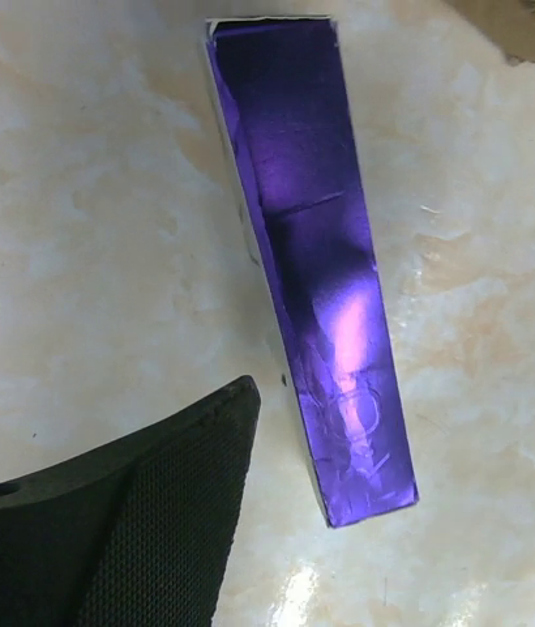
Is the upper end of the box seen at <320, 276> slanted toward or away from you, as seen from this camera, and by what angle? 17 degrees toward
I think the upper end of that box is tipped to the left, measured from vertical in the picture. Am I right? yes
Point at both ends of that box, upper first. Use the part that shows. <264, 13> and <373, 517>
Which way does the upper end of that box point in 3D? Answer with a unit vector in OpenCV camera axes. [-0.23, -0.93, -0.28]
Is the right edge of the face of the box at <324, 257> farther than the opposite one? yes
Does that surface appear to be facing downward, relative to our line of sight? yes
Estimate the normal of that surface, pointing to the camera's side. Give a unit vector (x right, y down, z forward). [0.11, 0.27, -0.96]
